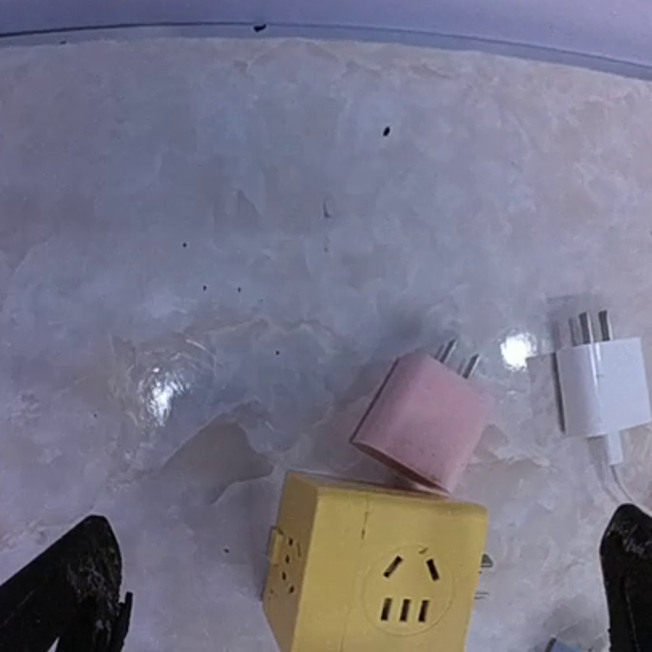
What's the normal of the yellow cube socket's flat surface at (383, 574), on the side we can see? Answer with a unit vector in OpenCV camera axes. x=0.23, y=-0.16, z=-0.96
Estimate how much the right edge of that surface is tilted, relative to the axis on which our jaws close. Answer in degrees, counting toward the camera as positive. -16
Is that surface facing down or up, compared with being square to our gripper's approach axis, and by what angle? up by 41 degrees
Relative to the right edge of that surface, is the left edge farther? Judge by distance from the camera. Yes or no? no
